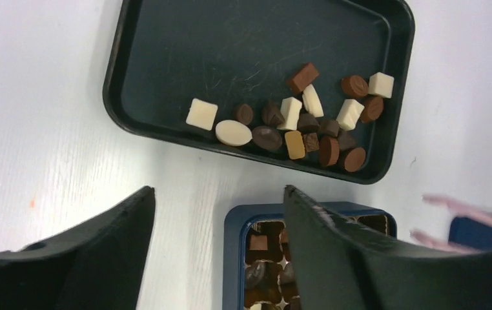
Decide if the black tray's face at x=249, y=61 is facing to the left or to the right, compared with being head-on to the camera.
right
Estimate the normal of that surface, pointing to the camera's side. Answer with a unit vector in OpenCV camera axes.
(0.35, 0.01, -0.94)
